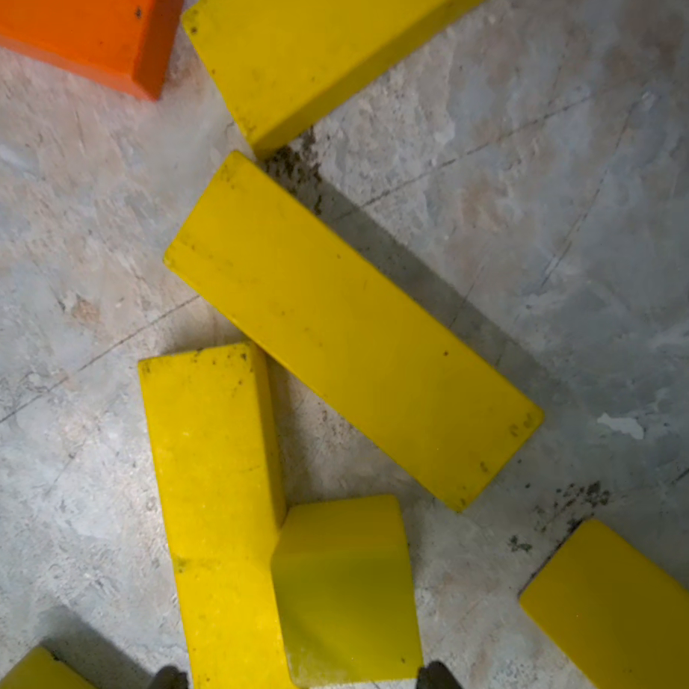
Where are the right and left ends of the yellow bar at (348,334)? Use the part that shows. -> (500,470) and (199,200)
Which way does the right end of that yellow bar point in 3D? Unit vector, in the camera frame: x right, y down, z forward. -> [0.77, 0.64, 0.06]
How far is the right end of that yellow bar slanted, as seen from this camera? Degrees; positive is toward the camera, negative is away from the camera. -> -4
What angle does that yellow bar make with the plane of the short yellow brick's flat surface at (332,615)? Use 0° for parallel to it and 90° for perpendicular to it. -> 5 degrees
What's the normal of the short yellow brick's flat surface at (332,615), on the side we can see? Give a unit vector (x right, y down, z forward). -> [-0.03, 0.01, -1.00]
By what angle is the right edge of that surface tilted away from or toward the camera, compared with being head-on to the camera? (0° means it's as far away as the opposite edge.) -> 4 degrees toward the camera
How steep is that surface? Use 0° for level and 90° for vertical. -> 4 degrees
